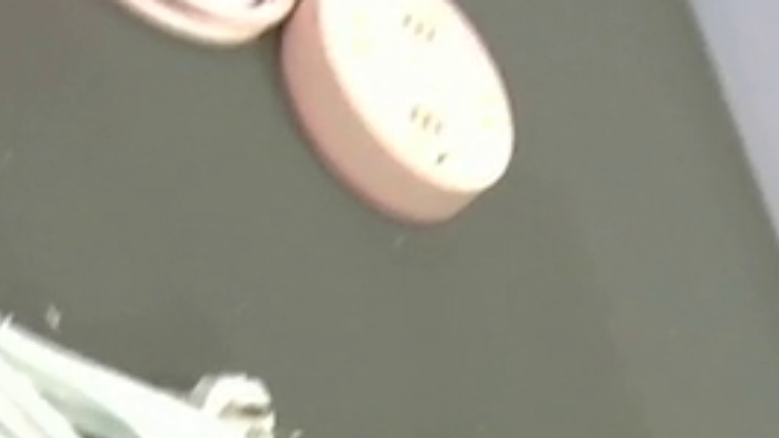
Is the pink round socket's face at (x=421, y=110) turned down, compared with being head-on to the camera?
No
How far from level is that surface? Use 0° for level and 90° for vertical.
3 deg
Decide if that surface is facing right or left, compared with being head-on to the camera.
Right
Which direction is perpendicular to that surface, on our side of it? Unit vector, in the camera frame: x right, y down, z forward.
(0.61, -0.45, -0.65)
